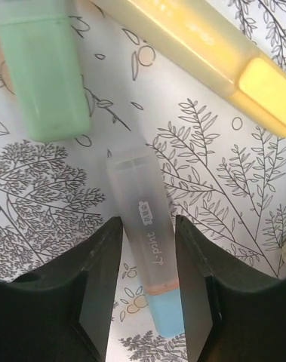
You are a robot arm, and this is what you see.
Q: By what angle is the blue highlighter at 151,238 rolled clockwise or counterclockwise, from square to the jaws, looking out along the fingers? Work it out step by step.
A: Ends: upper 130,150; lower 173,336
Axis, lower to upper (right, down, forward): x=-0.20, y=-0.92, z=-0.35
Fingers: x=0.02, y=-0.76, z=0.65
Result: 13 deg counterclockwise.
